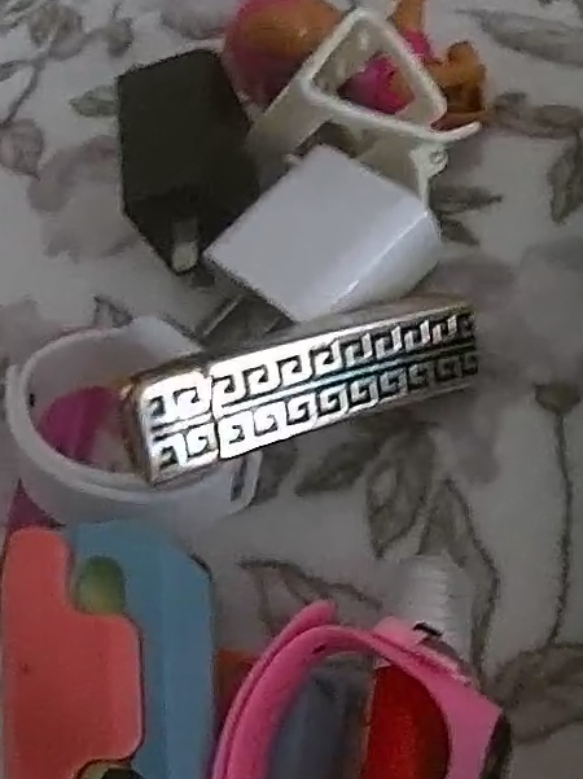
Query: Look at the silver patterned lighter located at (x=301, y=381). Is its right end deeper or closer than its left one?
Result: Deeper
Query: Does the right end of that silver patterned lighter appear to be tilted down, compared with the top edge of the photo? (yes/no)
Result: No
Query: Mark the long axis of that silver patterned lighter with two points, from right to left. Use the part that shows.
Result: (x=478, y=327) and (x=126, y=443)
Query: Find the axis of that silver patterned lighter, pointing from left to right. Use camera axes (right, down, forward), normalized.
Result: x=0.89, y=-0.30, z=0.36
